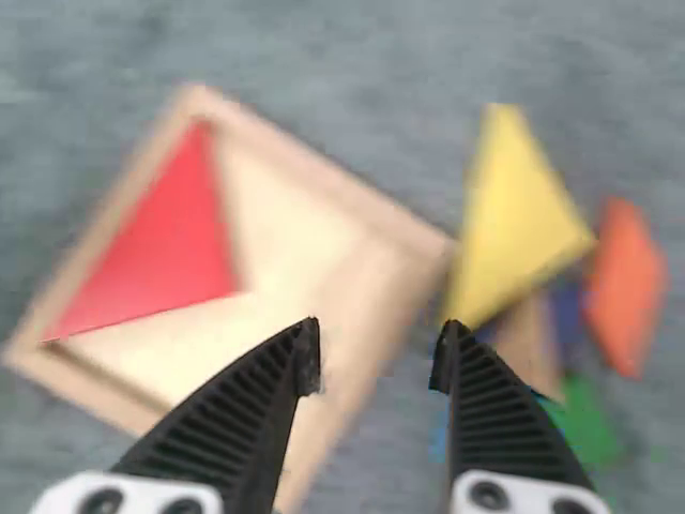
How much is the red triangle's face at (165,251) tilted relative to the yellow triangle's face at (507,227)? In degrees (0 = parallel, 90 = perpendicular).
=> 6 degrees.
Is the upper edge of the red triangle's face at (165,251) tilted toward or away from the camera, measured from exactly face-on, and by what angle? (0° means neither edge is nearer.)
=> Away by 3 degrees.
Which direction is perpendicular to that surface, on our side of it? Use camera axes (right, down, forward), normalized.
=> (0.09, -0.03, -1.00)
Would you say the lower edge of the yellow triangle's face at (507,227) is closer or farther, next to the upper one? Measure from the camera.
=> Closer.
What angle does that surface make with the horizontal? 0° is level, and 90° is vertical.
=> 5 degrees.
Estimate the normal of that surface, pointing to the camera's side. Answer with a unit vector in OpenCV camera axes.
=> (0.00, -0.08, -1.00)
